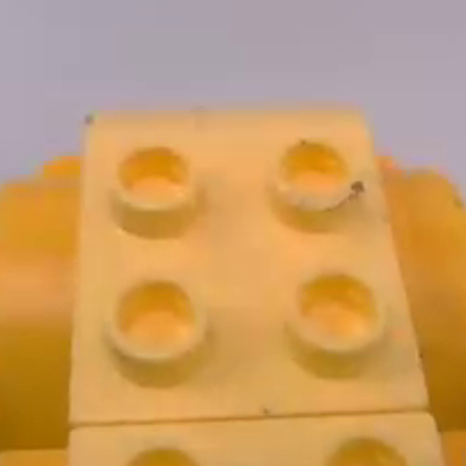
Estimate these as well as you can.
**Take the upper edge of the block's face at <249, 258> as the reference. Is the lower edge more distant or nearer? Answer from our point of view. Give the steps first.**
Normal (right, down, forward): [0.01, -0.58, -0.82]
Result: Nearer.

